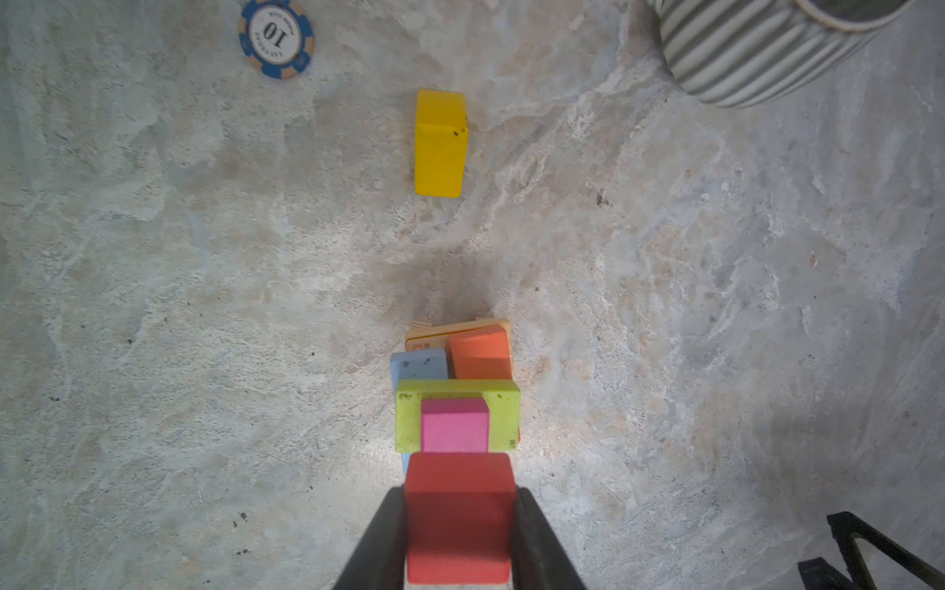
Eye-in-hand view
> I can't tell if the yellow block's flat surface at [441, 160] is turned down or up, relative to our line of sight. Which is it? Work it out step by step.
Normal (right, down, forward): [0.09, 0.77, -0.63]
Result: Down
